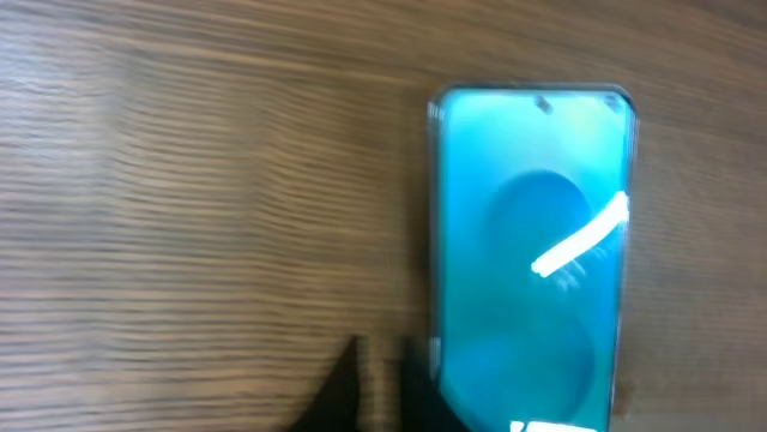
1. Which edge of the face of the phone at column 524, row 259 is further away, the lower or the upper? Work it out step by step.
Normal (right, down, forward): x=0.22, y=0.13, z=-0.97
Result: Lower
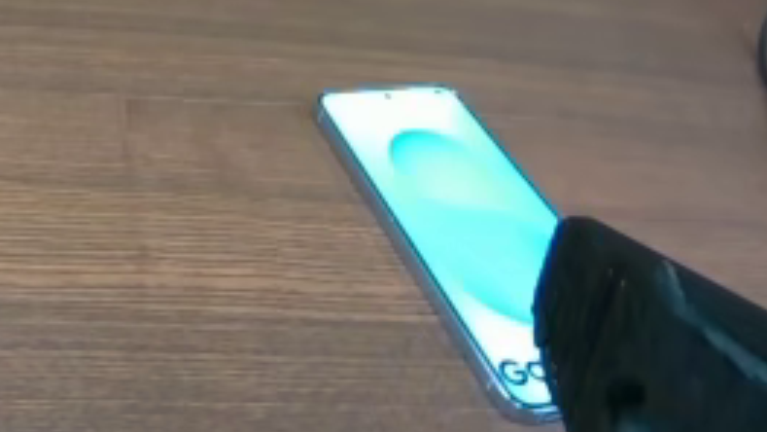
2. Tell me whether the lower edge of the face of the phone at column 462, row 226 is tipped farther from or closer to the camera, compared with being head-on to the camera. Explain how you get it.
Normal (right, down, forward): x=0.31, y=-0.68, z=-0.66
Result: Closer
